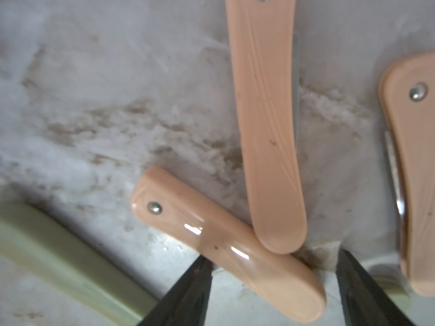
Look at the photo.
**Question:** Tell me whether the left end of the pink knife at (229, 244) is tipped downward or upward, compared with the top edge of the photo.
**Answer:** up

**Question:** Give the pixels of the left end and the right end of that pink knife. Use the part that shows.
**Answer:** (135, 182) and (326, 306)

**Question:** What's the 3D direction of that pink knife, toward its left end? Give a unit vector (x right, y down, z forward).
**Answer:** (-0.82, -0.56, 0.11)

